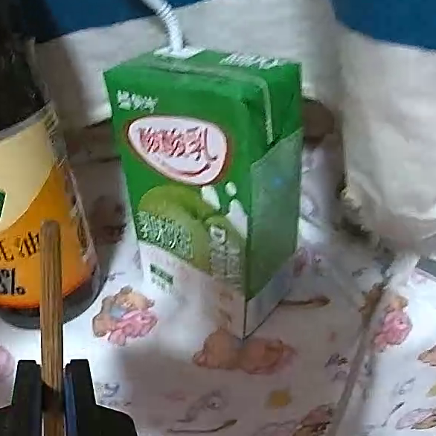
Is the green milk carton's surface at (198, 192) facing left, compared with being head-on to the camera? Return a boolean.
true
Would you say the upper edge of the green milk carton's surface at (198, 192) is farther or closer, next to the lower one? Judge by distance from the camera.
closer
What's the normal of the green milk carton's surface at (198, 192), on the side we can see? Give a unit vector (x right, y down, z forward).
[-0.60, 0.47, -0.64]
